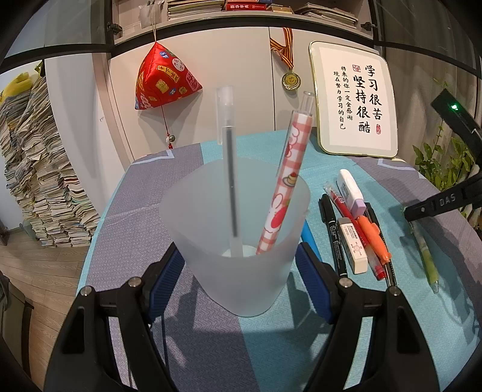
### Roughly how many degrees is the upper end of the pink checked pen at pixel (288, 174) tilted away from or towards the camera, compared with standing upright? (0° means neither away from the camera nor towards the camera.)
Away from the camera by 18 deg.

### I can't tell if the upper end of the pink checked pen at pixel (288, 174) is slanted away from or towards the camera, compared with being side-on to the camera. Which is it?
Towards the camera.

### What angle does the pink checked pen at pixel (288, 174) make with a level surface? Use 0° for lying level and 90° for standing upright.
69 deg.

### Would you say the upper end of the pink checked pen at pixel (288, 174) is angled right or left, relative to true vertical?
Right.

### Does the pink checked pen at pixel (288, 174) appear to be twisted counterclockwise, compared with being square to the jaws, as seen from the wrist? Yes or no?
No.

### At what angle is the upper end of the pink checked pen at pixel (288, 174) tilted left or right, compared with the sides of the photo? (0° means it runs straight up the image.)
Right by 16 deg.

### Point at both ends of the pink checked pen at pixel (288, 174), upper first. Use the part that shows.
(309, 92) and (262, 255)

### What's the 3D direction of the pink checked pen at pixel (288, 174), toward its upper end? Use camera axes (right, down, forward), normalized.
[0.19, -0.89, -0.40]

